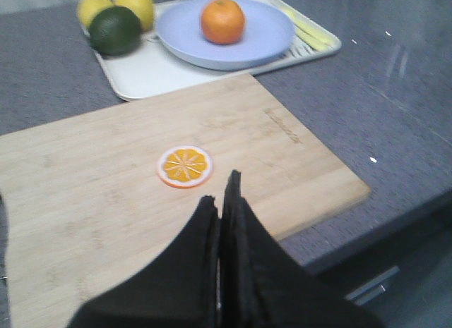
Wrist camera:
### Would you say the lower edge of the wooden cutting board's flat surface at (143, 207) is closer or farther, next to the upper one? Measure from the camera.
closer

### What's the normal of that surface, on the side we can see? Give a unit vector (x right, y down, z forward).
x=0.04, y=-0.68, z=-0.73

